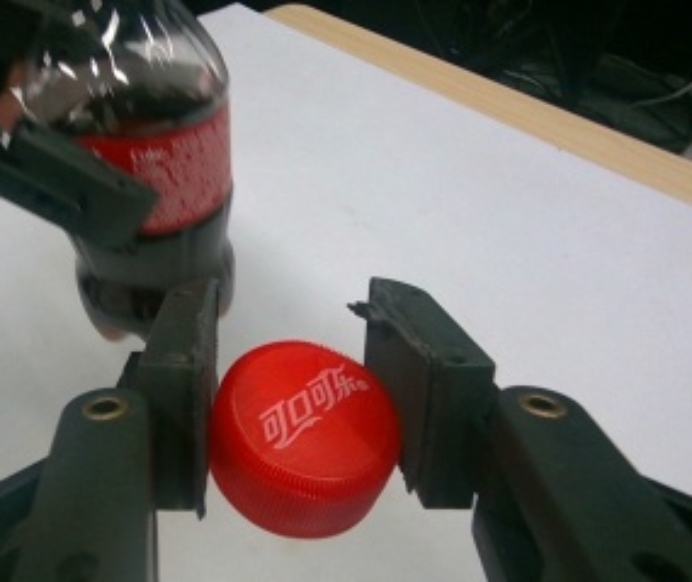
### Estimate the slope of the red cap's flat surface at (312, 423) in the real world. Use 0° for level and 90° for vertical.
8°

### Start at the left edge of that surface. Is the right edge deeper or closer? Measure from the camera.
deeper

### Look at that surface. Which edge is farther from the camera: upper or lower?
upper

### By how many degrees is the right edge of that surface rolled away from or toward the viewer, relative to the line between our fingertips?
away by 6°

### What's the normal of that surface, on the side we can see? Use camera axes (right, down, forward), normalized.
[0.24, -0.69, -0.68]

